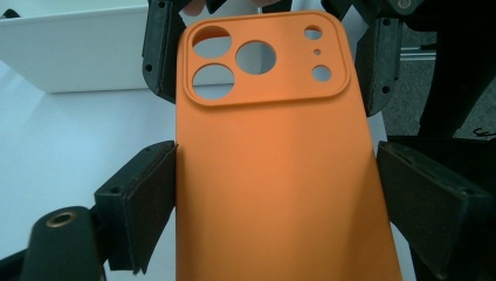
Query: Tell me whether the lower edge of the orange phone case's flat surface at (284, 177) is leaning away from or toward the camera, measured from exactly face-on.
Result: Toward the camera.
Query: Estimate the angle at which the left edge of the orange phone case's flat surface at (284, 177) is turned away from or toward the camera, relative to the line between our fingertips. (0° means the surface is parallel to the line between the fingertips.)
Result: Away from the camera by 1 deg.
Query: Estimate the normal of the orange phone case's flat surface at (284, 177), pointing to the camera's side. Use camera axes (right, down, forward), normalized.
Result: x=-0.02, y=-0.30, z=-0.95
